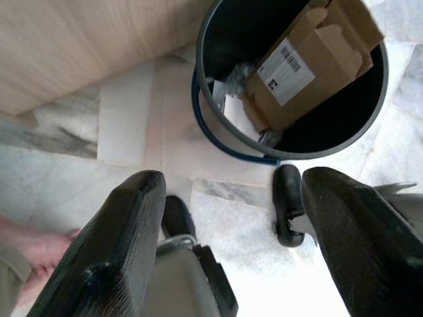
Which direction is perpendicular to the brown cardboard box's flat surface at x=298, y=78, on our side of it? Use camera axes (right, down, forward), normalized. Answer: [-0.74, 0.43, -0.51]
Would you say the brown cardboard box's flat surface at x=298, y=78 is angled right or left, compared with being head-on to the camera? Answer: Left
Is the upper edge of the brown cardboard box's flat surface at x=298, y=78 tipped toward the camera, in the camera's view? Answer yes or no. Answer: Yes
